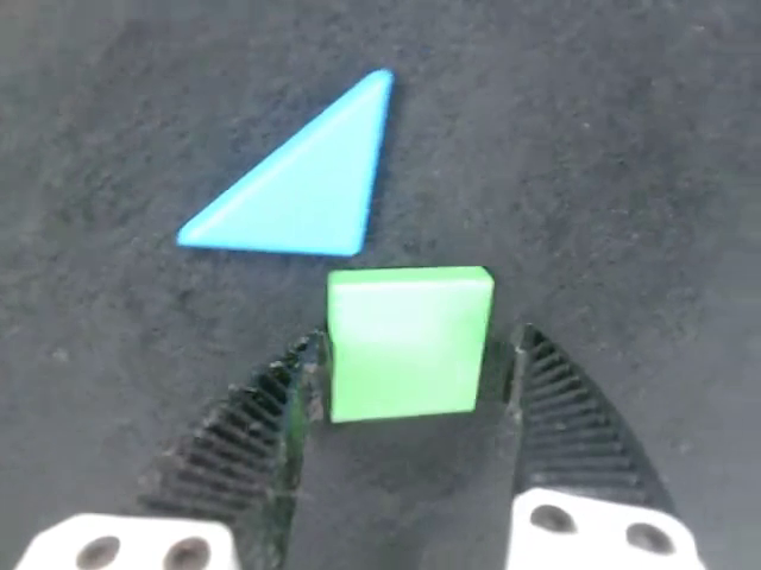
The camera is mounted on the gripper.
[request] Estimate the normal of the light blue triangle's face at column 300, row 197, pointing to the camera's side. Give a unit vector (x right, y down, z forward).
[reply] (0.21, 0.40, -0.89)
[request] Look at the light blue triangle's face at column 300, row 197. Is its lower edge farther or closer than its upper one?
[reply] farther
